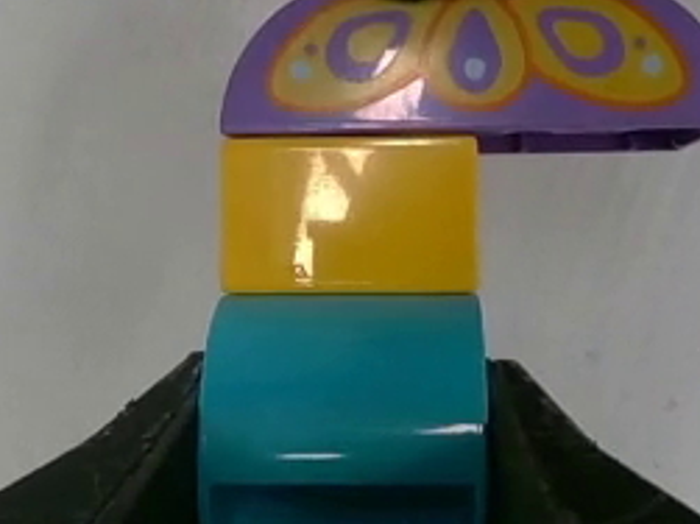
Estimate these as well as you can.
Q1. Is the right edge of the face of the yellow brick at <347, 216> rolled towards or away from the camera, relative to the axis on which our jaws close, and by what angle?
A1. 2° towards the camera.

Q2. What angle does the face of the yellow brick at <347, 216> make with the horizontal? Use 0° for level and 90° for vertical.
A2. 5°.

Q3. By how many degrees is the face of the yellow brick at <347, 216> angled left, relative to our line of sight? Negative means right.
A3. 4

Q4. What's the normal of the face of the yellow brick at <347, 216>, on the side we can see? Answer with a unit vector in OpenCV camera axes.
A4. x=-0.07, y=0.02, z=-1.00

